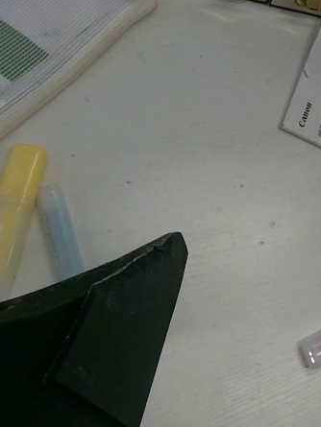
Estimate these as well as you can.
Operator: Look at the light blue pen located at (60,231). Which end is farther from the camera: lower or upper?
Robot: upper
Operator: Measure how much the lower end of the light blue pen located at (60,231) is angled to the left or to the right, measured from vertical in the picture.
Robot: 17° right
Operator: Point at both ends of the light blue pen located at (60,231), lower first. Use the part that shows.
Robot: (74,276) and (46,185)
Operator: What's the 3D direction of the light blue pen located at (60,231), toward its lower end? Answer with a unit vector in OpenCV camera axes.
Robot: [0.31, 0.91, -0.29]
